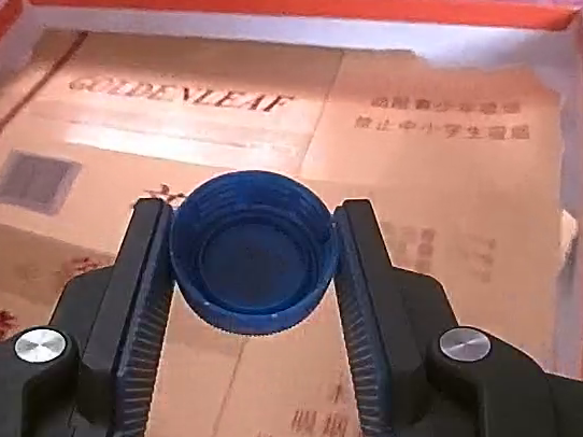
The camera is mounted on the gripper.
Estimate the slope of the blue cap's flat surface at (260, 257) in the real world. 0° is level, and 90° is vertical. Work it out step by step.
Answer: Normal (right, down, forward): x=-0.14, y=-0.01, z=-0.99
Up: x=-0.13, y=-0.57, z=-0.81
Result: 34 degrees
